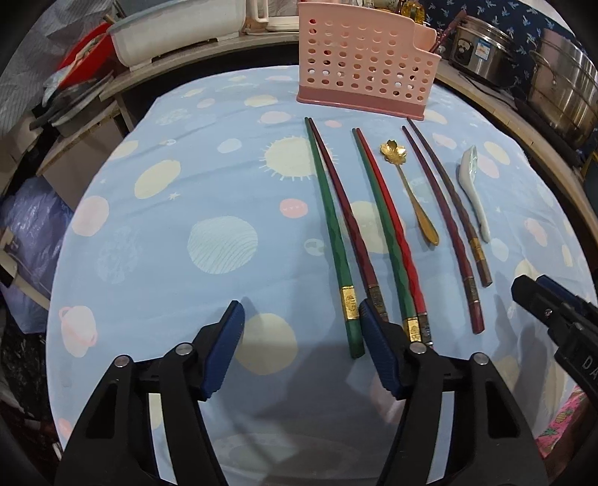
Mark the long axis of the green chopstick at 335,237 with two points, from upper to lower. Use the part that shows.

306,117 and 358,357

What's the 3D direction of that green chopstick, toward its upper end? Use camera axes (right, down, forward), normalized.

(-0.09, -0.83, 0.54)

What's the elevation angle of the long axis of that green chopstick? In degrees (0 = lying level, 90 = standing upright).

1°

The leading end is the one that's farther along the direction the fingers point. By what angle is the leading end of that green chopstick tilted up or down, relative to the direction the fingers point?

up by 42°

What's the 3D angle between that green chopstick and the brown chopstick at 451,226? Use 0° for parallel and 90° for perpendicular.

8°

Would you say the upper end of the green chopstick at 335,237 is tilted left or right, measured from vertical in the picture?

left

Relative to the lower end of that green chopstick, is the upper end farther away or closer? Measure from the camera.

farther away

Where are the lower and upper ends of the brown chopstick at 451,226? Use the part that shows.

478,333 and 402,126

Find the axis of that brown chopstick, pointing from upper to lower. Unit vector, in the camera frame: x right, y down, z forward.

(-0.06, 0.83, -0.55)

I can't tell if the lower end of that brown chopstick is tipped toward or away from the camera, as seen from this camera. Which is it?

toward

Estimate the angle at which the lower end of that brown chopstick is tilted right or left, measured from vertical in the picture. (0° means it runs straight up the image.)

right by 20°

